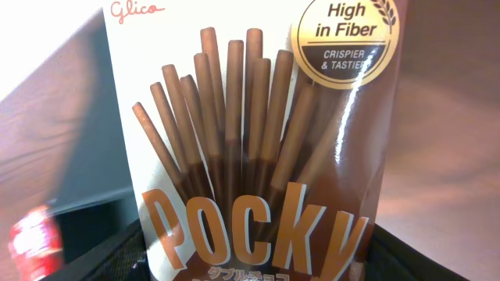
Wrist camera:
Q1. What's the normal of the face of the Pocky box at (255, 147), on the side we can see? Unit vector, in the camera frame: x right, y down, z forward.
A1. x=-0.16, y=0.19, z=-0.97

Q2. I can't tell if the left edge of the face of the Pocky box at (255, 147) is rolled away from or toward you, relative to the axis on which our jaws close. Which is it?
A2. Away from me

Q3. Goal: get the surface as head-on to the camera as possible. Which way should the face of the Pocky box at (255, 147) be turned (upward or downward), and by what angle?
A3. Turn it upward by 13°

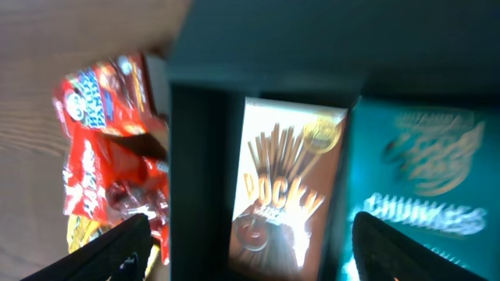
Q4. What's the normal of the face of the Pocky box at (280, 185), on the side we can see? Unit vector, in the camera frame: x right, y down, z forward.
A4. x=-0.42, y=0.10, z=-0.90

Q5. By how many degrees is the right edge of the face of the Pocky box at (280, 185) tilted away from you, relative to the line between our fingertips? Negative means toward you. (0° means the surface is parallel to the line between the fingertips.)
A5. -25

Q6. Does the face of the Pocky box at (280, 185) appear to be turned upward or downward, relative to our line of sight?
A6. Downward

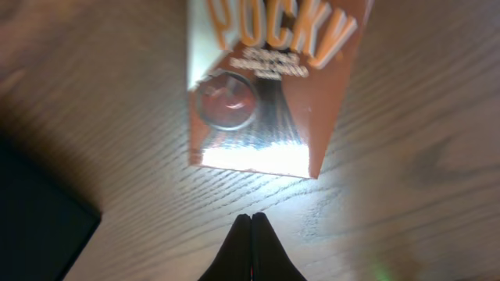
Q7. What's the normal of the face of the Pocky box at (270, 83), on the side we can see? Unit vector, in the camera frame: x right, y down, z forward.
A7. x=-0.03, y=0.51, z=-0.86

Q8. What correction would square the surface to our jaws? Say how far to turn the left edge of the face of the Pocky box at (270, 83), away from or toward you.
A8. Turn it toward me by 1°

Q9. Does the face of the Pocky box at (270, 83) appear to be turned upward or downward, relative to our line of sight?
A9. Downward

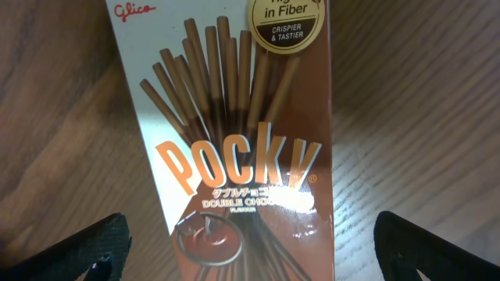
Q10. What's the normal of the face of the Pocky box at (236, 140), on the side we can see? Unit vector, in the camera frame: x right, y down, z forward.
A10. x=-0.10, y=0.35, z=-0.93

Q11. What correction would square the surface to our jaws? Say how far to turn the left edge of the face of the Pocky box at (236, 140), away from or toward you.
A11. Turn it toward me by 6°

